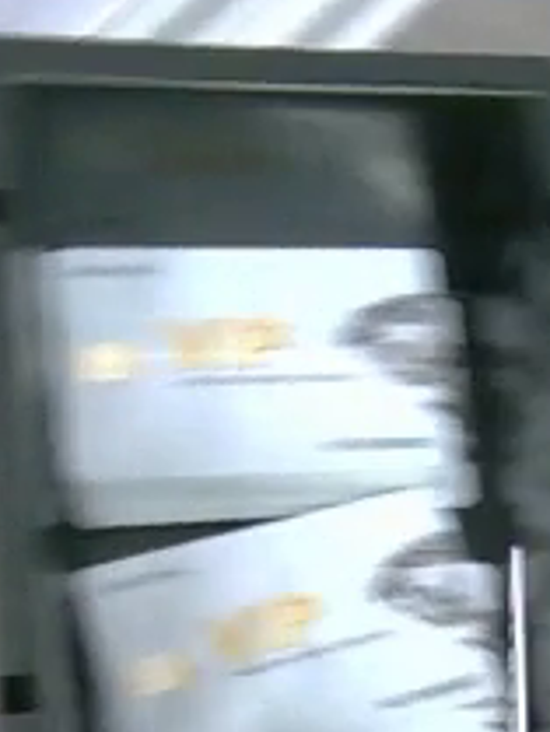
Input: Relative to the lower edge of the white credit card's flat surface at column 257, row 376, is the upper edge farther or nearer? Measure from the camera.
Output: Farther.
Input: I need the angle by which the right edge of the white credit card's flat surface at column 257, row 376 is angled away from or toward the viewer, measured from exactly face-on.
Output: 2° away.
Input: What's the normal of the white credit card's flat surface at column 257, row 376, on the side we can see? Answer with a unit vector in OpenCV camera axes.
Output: x=0.04, y=-0.33, z=-0.94
